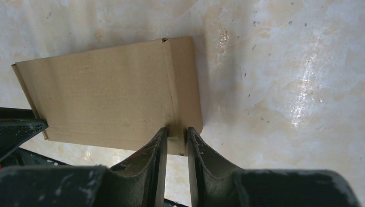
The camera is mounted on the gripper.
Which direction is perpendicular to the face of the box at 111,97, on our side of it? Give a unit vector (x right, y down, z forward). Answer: x=-0.35, y=0.35, z=-0.87
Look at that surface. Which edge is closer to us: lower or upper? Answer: The upper edge
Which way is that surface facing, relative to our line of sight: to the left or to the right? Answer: To the left
